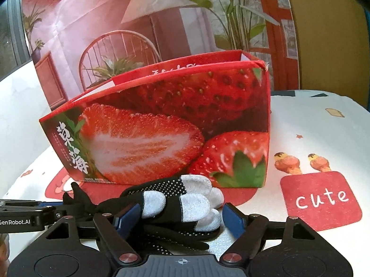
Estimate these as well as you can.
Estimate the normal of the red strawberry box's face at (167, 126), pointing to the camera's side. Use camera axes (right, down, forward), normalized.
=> x=-0.23, y=0.51, z=-0.83
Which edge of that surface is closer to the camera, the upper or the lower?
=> upper
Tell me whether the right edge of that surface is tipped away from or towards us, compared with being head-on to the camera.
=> towards
